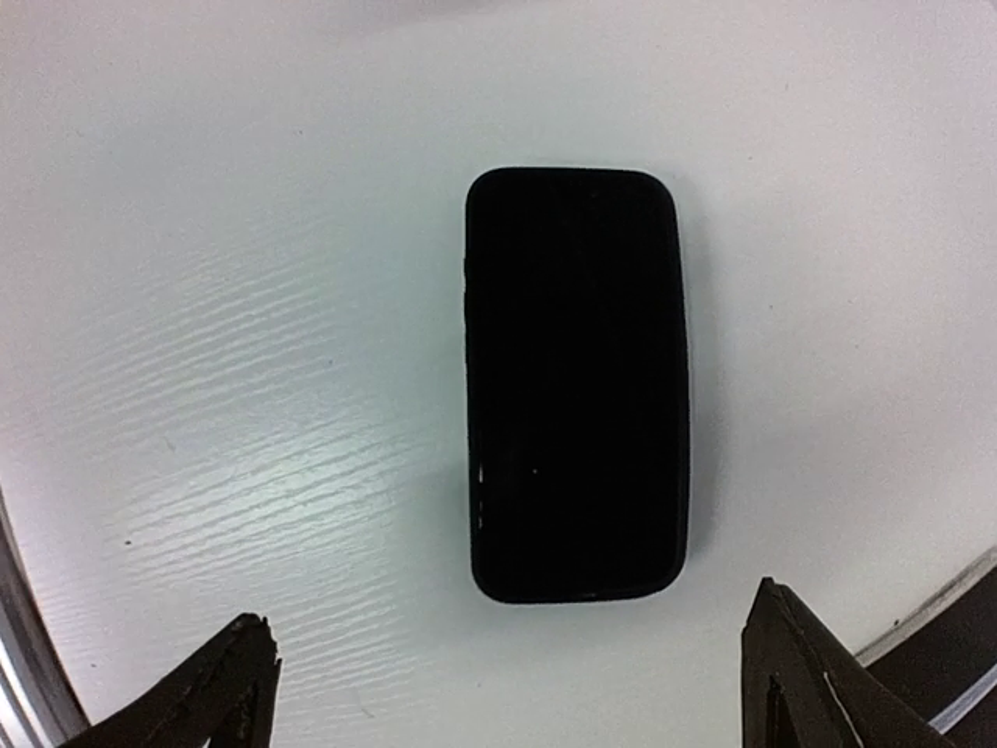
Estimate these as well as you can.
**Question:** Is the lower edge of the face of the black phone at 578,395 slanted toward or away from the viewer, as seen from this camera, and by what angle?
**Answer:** 1° toward the viewer

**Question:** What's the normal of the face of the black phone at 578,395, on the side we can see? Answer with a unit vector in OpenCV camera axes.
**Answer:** x=0.01, y=-0.05, z=-1.00

